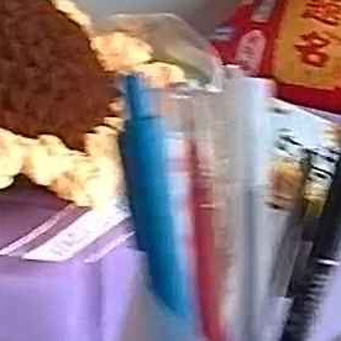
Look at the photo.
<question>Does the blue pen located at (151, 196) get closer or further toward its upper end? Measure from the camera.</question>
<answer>Closer</answer>
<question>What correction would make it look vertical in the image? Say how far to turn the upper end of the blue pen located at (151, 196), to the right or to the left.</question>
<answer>Turn it right by 9 deg</answer>
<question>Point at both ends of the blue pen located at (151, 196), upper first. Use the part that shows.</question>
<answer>(131, 73) and (171, 318)</answer>
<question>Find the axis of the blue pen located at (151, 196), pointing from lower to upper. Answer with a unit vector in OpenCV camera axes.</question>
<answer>x=-0.15, y=-0.97, z=-0.21</answer>
